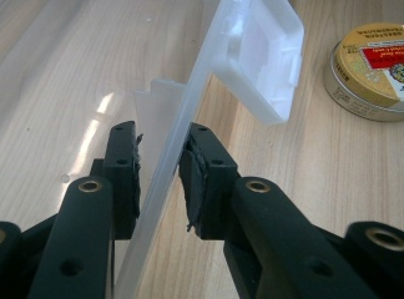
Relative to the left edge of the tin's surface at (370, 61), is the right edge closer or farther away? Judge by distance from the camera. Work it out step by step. Normal (right, down, forward): x=0.12, y=-0.43, z=-0.89
Result: farther away
